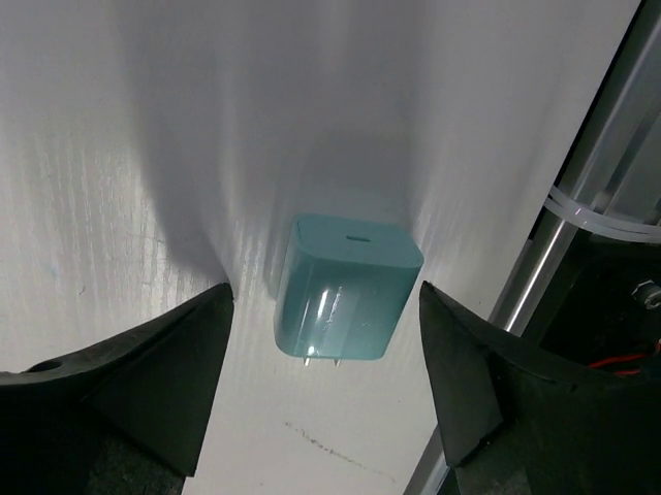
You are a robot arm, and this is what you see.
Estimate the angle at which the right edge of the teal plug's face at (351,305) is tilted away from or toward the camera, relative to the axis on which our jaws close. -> Away by 10°.
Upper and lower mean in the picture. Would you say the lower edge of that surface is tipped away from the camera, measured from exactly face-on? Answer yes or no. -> Yes.
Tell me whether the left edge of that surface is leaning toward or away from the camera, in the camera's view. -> Toward.
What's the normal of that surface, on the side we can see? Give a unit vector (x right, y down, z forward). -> [0.15, 0.49, -0.86]
